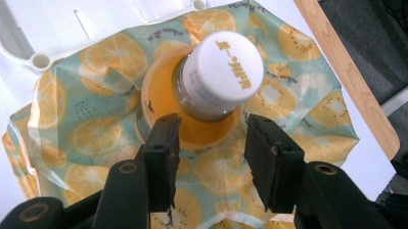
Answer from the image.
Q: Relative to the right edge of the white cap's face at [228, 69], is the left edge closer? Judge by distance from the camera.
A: yes
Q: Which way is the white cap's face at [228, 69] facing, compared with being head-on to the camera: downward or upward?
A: upward
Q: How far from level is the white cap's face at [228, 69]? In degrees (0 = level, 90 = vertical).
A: 8°
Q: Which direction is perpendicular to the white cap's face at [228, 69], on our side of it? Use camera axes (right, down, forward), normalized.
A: [0.21, -0.20, -0.96]
